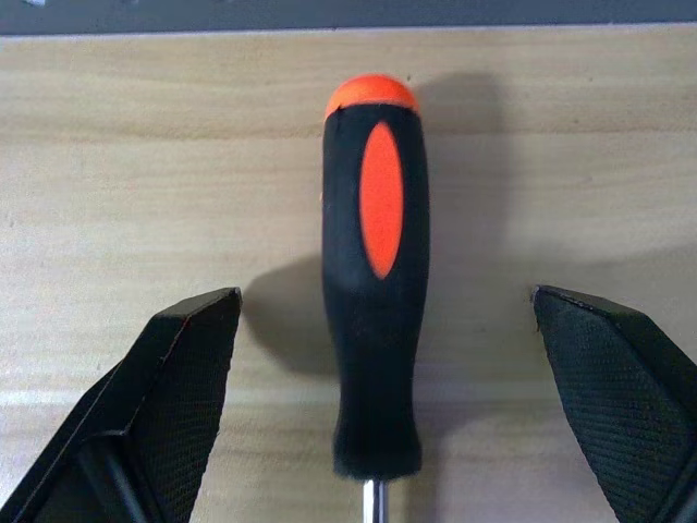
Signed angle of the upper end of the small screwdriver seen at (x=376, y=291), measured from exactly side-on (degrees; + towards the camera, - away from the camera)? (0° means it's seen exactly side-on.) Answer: -2
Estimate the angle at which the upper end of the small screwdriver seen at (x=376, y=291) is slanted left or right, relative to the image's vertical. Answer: 0 degrees.
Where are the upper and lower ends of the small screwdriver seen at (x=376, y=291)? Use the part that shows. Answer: (x=374, y=74) and (x=377, y=522)
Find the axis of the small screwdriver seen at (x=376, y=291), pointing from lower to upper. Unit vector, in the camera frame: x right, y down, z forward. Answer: x=0.00, y=-1.00, z=0.10
